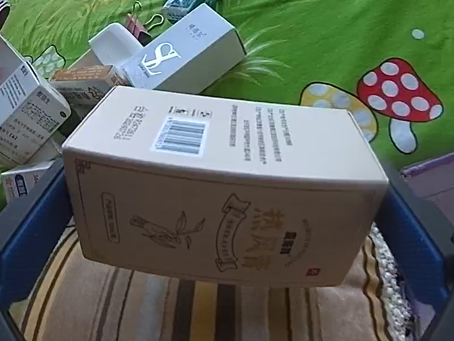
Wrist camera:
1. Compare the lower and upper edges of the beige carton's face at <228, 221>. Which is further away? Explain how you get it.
Normal (right, down, forward): x=-0.04, y=0.52, z=-0.86
Result: the lower edge
